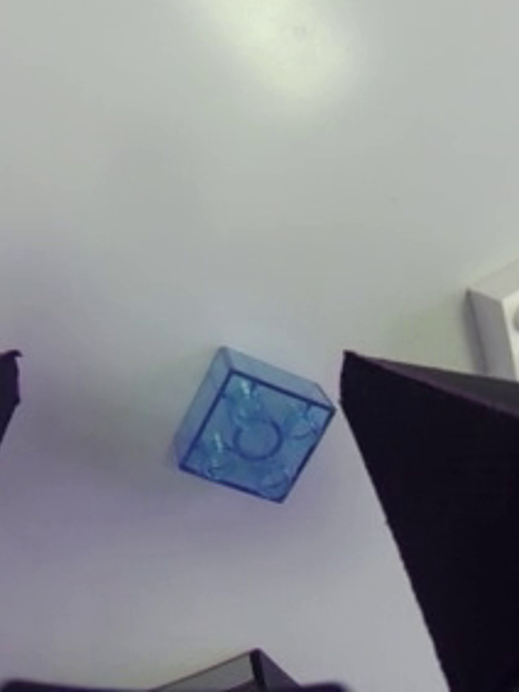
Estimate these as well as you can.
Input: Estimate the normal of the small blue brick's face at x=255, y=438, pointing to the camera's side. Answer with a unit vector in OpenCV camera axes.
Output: [0.18, 0.18, -0.97]
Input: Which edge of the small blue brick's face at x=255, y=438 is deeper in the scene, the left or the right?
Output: right
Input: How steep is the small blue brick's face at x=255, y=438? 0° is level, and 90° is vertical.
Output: 7°
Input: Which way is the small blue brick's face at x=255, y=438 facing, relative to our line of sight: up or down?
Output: down
